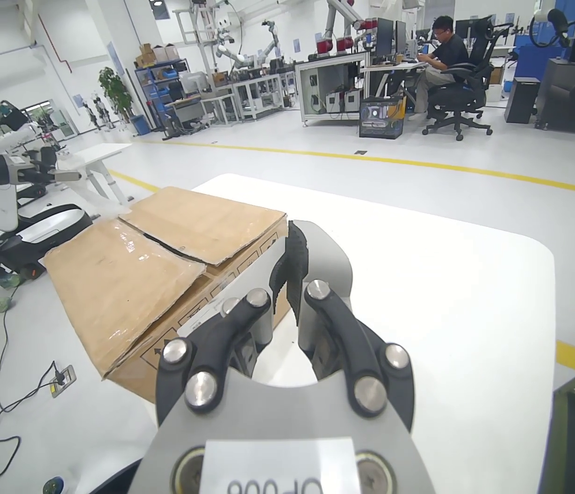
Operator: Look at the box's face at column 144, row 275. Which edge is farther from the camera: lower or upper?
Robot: the upper edge
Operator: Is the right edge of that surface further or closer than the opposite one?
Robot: closer
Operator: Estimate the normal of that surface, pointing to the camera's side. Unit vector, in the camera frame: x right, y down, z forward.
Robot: [-0.17, -0.73, -0.66]
